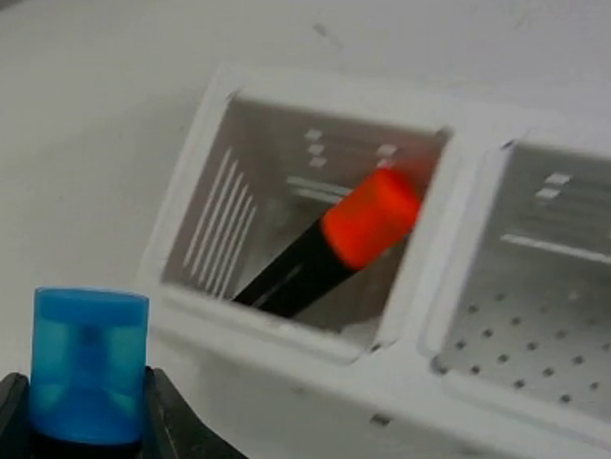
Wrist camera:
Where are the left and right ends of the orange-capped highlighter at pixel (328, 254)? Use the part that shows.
(251, 318) and (413, 184)

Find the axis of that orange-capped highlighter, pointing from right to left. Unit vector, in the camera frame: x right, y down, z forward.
[-0.67, 0.62, 0.42]

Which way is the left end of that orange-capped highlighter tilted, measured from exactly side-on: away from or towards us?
Away.

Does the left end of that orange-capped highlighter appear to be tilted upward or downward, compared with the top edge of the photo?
Down.

